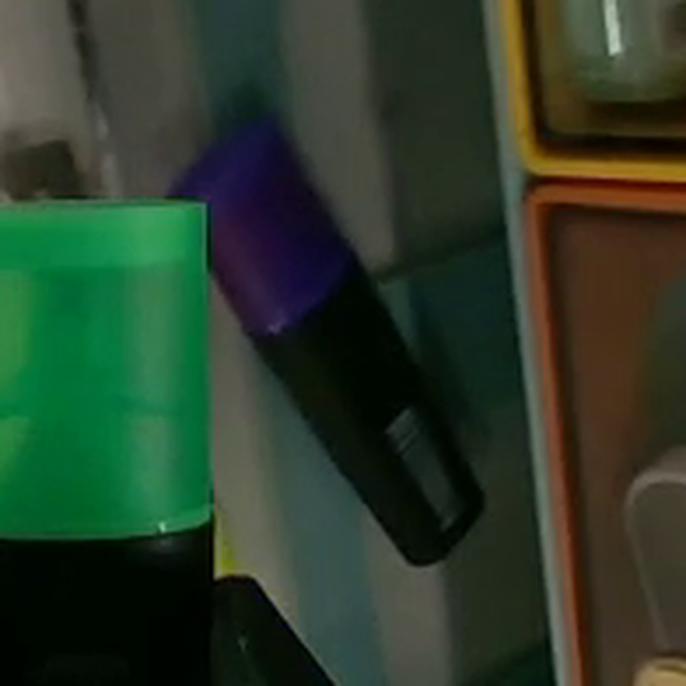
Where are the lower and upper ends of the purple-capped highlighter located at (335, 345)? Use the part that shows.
(451, 551) and (220, 139)

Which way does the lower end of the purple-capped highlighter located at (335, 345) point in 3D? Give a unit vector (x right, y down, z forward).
[0.42, 0.75, 0.51]

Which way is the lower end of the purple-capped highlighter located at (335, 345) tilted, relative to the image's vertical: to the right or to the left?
To the right.

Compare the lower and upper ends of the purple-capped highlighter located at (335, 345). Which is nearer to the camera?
The upper end.

